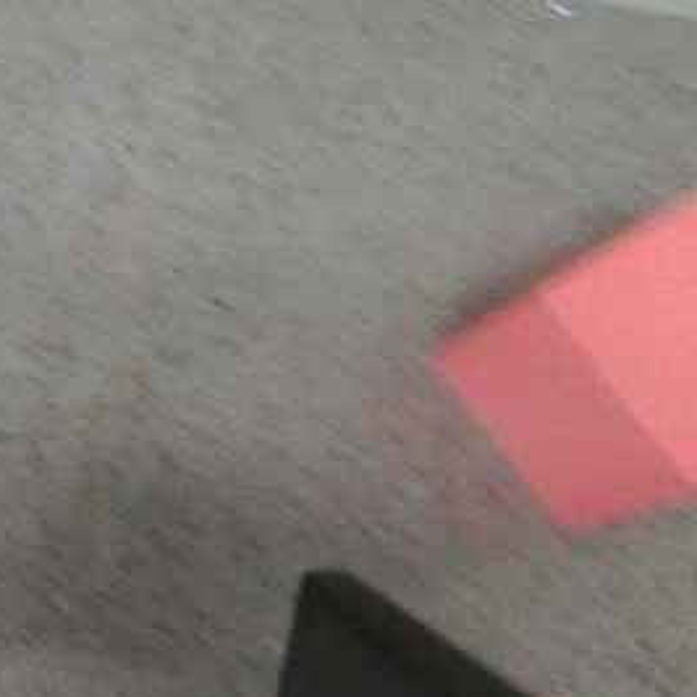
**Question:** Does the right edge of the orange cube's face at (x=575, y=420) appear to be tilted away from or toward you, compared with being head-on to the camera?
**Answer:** toward me

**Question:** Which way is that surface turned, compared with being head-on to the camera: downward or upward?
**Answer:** downward

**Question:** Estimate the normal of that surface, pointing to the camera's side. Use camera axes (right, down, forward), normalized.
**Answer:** (-0.72, 0.50, -0.48)

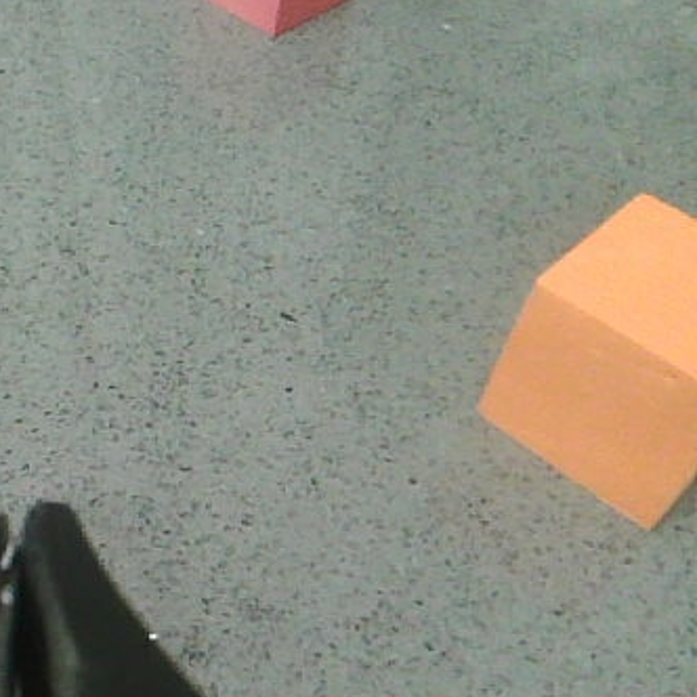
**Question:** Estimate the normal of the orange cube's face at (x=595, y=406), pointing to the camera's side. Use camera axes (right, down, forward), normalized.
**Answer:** (-0.61, 0.49, -0.63)

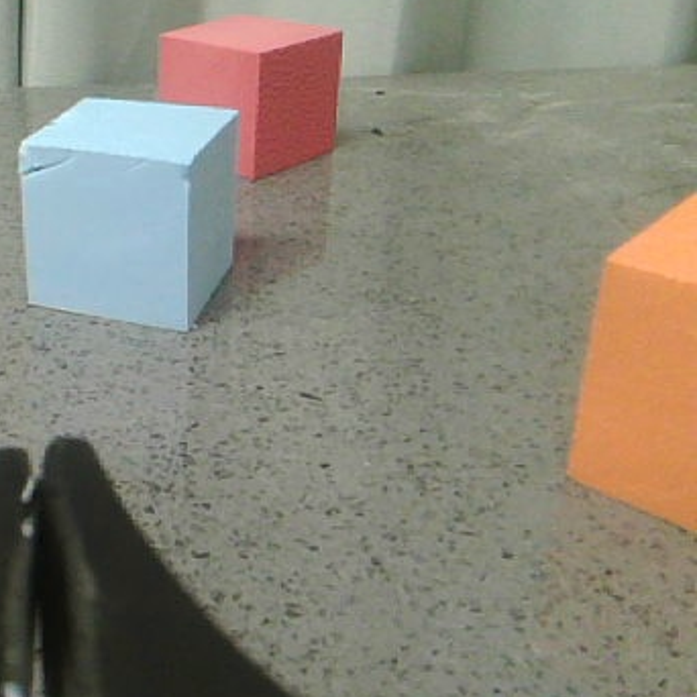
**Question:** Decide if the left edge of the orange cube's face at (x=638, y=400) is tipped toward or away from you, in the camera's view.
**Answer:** away from me

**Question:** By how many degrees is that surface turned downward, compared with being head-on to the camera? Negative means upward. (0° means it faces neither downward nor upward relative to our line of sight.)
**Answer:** 23

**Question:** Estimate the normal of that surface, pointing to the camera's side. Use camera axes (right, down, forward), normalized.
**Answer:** (-0.55, 0.33, -0.77)

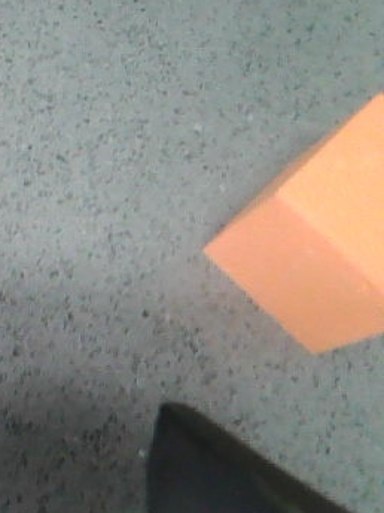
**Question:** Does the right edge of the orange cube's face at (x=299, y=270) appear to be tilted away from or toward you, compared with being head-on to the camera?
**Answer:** toward me

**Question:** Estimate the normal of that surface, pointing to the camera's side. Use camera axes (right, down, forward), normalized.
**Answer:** (-0.60, 0.63, -0.49)

